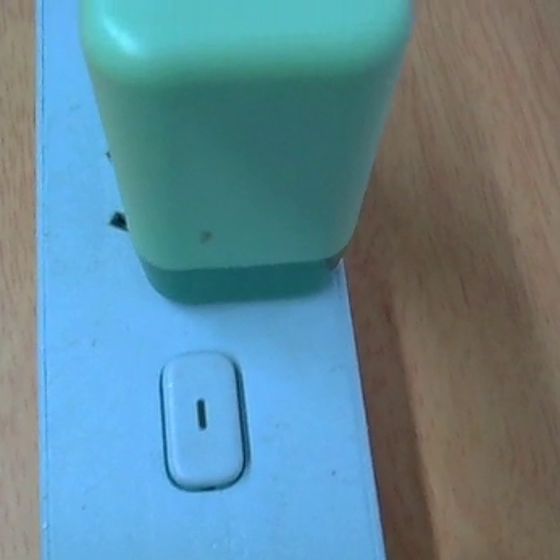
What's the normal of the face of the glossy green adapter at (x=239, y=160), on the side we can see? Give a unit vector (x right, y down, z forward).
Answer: [0.09, 0.91, -0.41]
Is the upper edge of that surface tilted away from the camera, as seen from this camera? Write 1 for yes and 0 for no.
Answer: 0
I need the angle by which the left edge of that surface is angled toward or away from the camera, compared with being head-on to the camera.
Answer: Toward the camera by 7°.
